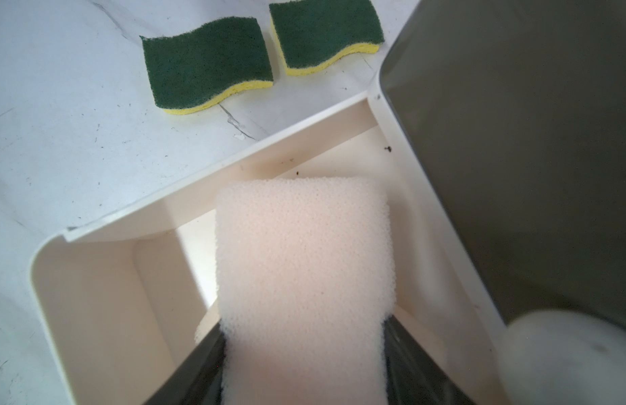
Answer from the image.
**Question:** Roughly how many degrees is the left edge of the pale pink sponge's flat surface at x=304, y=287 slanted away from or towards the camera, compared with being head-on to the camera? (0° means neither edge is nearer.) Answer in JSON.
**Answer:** {"direction": "towards", "degrees": 1}

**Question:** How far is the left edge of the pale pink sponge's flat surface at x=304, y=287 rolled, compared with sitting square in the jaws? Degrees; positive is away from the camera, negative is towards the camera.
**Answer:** -1

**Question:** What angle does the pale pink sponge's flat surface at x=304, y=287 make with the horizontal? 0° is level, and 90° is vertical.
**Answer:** 7°.

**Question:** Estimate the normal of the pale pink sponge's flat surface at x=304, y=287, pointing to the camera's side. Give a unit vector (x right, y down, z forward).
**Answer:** (0.05, -0.13, -0.99)

